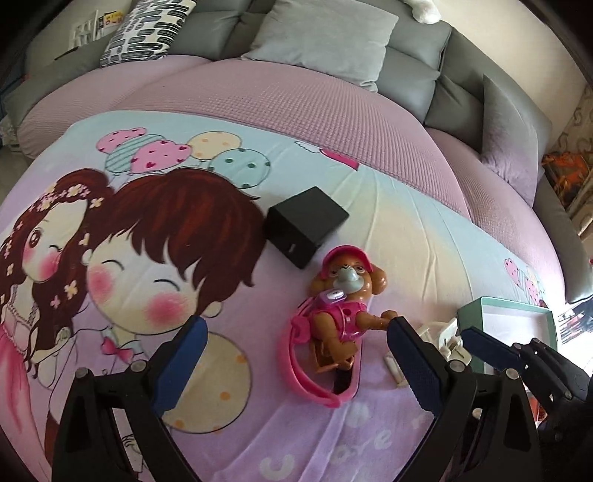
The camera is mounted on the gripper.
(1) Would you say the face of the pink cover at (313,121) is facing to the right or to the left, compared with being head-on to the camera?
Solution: right
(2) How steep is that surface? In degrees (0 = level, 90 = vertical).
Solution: 2°
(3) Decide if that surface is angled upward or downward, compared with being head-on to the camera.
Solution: up
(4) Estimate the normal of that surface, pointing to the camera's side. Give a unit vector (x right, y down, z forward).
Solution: x=0.22, y=-0.51, z=-0.83
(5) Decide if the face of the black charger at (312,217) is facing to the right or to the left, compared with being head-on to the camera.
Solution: right
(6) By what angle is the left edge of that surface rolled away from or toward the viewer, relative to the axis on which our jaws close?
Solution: toward by 18°
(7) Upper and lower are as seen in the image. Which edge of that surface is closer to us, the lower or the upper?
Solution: lower
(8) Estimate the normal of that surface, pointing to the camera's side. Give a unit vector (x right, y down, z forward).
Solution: x=0.33, y=-0.60, z=-0.73
